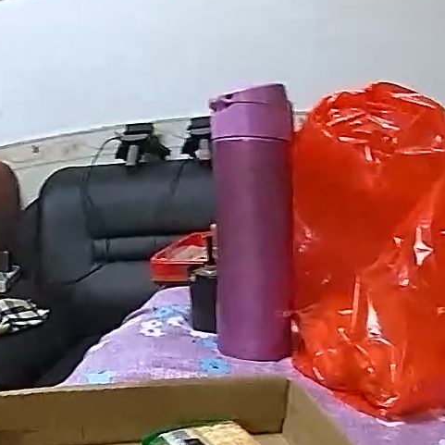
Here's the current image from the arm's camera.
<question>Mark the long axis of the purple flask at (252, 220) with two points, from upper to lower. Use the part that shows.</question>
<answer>(243, 83) and (253, 359)</answer>
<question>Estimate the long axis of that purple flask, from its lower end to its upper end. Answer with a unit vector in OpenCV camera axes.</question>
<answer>x=-0.02, y=-1.00, z=0.01</answer>
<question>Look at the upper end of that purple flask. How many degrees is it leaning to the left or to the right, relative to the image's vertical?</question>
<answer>left by 2 degrees</answer>
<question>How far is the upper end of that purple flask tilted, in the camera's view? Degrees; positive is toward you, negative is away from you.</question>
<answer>-1</answer>
